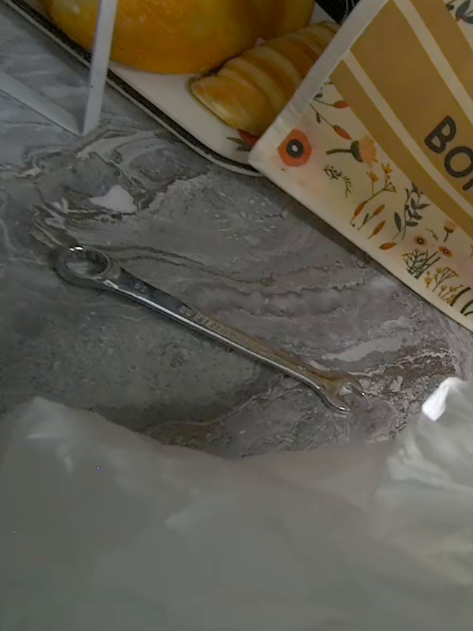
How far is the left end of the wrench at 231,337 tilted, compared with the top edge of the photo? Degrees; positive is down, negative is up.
-26
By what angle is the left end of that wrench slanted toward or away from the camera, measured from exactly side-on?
Toward by 2 degrees
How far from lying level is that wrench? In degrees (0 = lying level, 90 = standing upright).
3 degrees
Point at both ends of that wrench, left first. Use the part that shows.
58,251 and 361,401
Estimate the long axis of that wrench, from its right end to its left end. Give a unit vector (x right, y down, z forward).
(-0.87, -0.49, -0.02)
